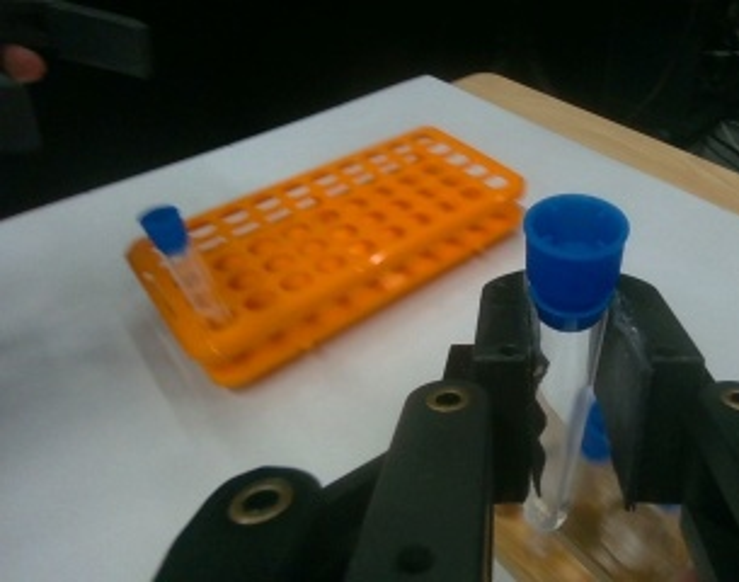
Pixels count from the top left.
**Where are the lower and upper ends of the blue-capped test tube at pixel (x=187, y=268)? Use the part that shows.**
(x=218, y=325) and (x=153, y=208)

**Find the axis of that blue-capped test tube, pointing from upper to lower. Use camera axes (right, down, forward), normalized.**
(0.11, 0.65, 0.76)

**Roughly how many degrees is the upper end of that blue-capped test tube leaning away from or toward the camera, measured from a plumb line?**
Toward by 8°

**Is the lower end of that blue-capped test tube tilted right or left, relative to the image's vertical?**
Right

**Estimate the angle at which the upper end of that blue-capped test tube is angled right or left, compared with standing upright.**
0°

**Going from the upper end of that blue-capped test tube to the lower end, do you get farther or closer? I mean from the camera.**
Farther

